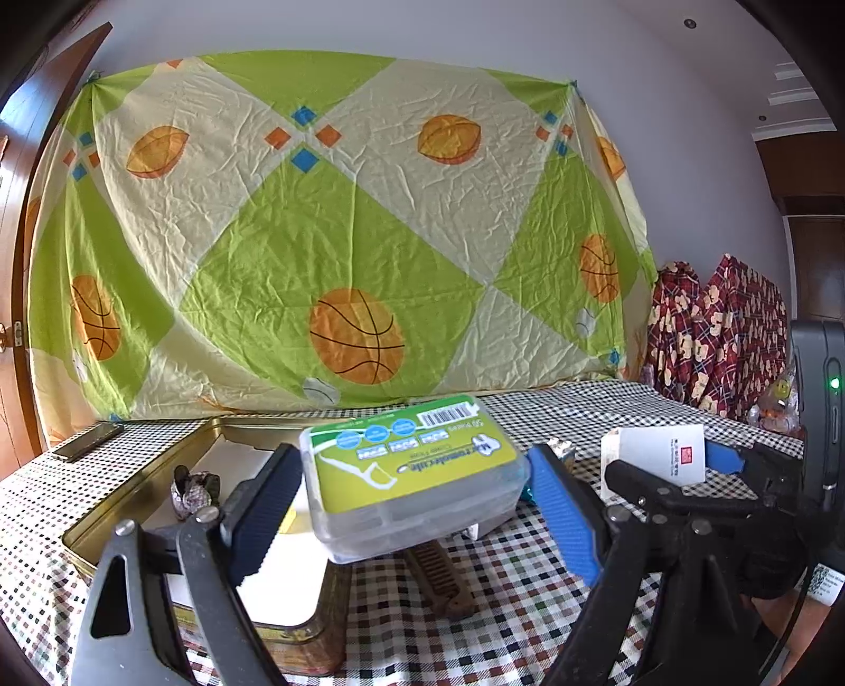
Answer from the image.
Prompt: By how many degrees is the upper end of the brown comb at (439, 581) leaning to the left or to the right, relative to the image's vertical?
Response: To the left by 28°.

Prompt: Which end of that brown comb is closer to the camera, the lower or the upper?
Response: The lower end.

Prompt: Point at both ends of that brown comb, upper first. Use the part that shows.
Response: (419, 542) and (460, 620)

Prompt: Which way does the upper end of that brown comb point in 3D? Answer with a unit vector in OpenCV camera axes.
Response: [-0.30, -0.09, 0.95]

